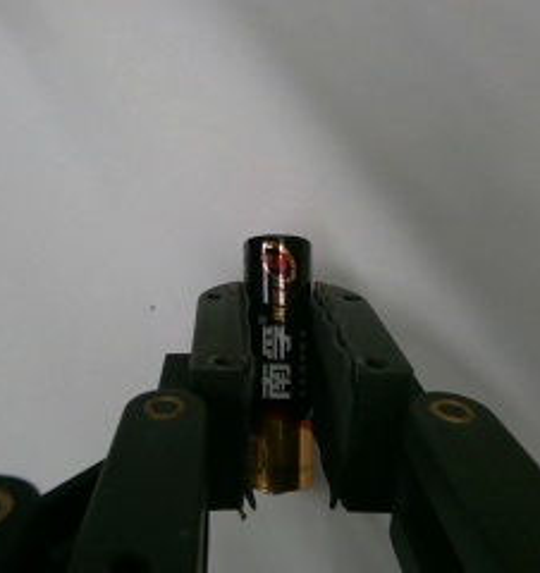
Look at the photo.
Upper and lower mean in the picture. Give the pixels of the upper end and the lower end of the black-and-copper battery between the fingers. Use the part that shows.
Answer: x=277, y=234 and x=283, y=493
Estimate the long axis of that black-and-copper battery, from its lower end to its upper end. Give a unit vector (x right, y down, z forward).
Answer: (-0.02, -1.00, 0.08)
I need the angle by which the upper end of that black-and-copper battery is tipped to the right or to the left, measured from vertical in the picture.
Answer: 1° to the left.
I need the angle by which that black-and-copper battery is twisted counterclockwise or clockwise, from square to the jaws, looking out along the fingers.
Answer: 1° counterclockwise.
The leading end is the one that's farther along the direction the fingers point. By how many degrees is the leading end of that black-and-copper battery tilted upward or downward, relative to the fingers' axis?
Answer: 68° upward.
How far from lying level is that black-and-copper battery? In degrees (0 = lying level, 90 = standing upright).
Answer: 7°.
